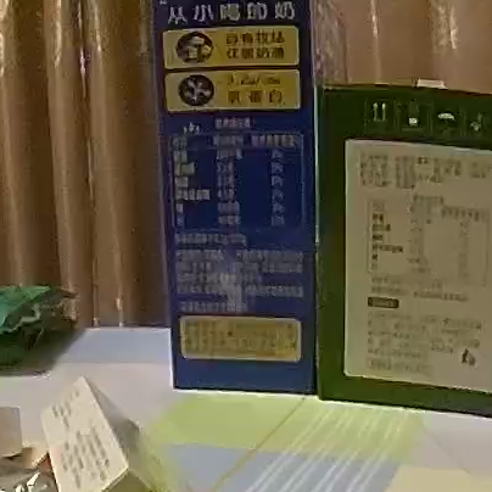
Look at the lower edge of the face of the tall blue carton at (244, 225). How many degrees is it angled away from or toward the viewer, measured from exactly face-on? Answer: Away by 5 degrees
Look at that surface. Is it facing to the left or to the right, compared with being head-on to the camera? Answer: Left
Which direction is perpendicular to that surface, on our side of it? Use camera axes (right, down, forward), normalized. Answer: [-0.20, 0.11, -0.97]
